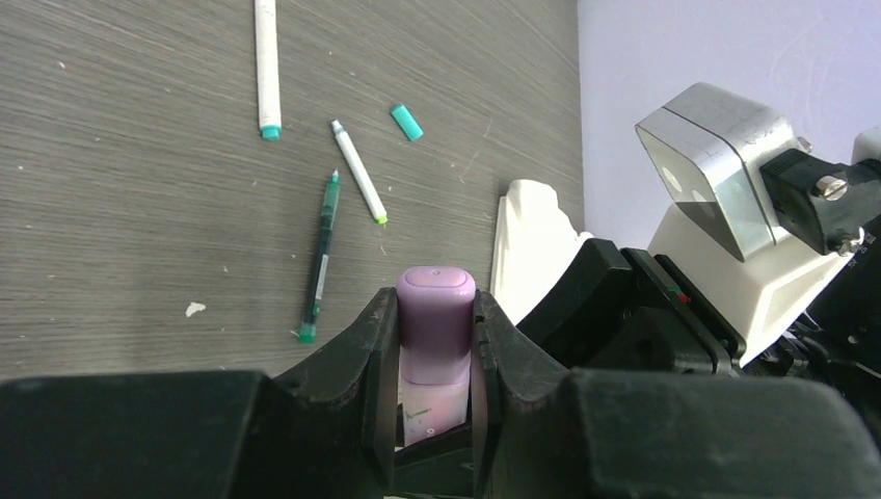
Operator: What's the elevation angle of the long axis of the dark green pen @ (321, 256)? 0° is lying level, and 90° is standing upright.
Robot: 1 degree.
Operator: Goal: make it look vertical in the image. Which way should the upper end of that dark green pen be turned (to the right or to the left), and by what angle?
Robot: Turn it left by 10 degrees.
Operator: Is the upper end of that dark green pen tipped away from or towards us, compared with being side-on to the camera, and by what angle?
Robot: Away by 12 degrees.
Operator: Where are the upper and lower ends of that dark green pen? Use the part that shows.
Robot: (336, 170) and (306, 343)
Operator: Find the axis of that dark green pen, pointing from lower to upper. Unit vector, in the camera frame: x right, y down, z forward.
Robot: [0.10, -0.96, 0.25]
